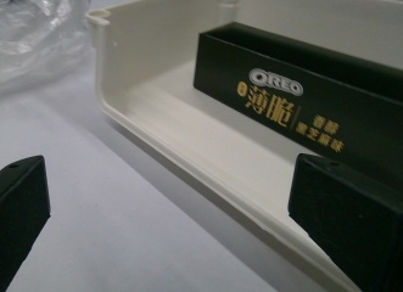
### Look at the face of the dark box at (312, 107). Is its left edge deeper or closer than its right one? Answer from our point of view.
deeper

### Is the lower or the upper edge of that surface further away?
lower

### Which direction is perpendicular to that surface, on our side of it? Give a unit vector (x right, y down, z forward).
[-0.66, 0.42, -0.63]

